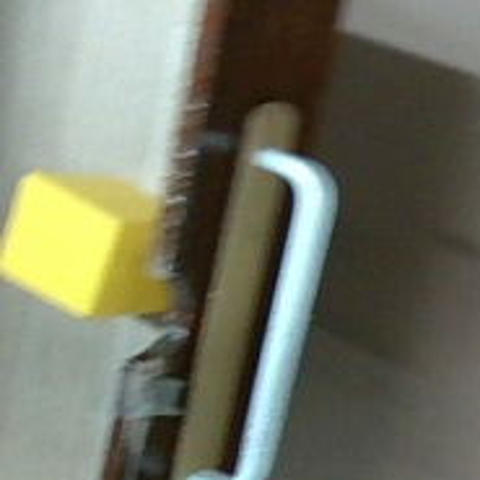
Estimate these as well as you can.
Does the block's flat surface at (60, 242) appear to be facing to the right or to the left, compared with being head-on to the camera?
To the left
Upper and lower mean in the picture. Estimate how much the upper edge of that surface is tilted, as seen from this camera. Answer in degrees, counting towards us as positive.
4
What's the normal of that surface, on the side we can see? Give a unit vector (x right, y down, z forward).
x=-0.63, y=0.03, z=-0.77
